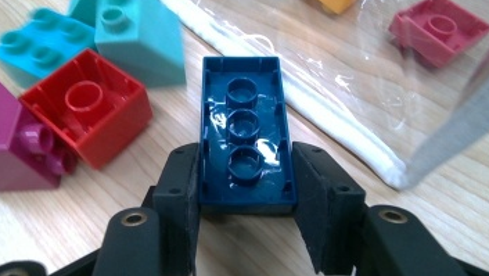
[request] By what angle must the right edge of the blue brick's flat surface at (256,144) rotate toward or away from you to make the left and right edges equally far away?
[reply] turn it 6° toward me
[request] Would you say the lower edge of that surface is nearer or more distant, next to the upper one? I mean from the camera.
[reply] nearer
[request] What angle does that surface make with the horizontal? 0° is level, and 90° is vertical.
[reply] 2°
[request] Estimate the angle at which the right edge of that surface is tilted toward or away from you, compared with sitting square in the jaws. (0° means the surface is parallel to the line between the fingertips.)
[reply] 1° toward me
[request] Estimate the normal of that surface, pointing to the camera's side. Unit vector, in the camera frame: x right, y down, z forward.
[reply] x=0.05, y=-0.49, z=-0.87
